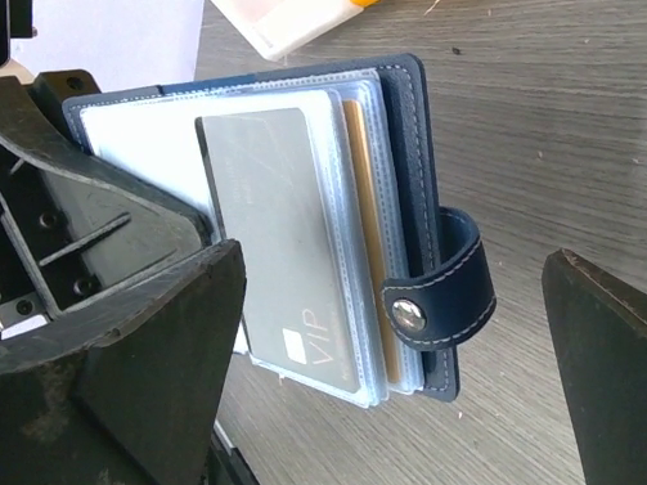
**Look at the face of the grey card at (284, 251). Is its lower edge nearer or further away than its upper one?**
further away

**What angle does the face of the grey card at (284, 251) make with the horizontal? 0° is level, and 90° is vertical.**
26 degrees

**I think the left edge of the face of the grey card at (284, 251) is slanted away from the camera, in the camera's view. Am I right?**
yep

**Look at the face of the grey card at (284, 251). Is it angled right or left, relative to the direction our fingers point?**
left

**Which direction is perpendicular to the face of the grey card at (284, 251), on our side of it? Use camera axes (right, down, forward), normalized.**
(-0.66, 0.34, -0.67)

